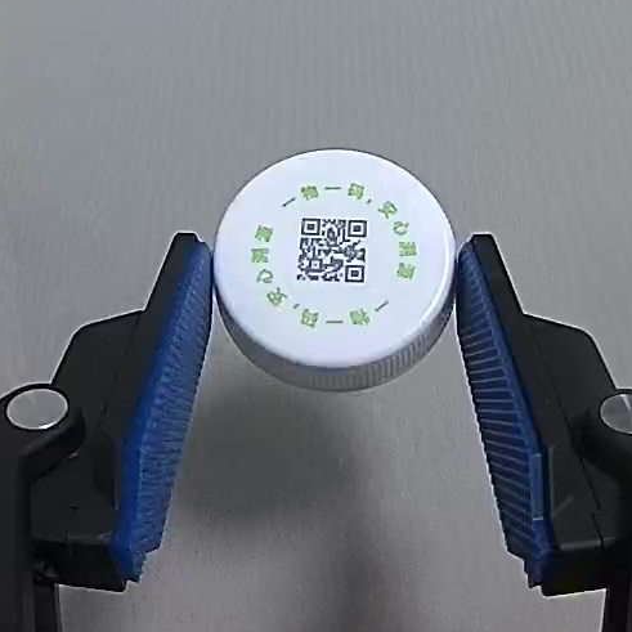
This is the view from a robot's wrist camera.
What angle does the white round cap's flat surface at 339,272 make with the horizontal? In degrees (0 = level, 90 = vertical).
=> 14°.
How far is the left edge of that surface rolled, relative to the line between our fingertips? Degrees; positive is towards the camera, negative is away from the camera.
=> -1
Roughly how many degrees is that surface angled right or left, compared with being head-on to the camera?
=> 0°.
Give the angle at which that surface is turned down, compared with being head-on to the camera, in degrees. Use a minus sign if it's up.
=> -26
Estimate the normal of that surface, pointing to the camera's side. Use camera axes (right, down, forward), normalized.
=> x=-0.03, y=-0.39, z=-0.92
